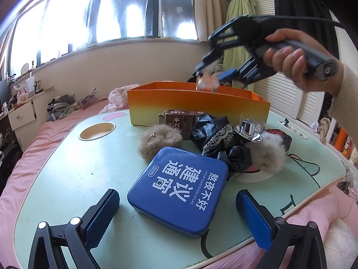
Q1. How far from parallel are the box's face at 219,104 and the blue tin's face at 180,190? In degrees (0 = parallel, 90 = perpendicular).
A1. 76 degrees.

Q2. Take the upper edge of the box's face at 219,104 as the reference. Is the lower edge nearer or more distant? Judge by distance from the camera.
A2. More distant.

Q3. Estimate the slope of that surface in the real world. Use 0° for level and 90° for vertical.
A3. 88 degrees.

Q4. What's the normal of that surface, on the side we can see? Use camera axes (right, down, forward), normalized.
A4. [-0.03, 0.48, -0.88]

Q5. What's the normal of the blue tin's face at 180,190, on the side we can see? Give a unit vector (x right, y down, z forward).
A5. [-0.09, -0.73, -0.67]

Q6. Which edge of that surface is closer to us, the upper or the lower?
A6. Lower.

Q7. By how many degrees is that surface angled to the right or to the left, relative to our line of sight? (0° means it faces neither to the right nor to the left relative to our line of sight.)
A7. 5 degrees left.

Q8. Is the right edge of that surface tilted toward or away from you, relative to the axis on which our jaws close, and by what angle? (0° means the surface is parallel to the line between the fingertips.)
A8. 7 degrees toward.

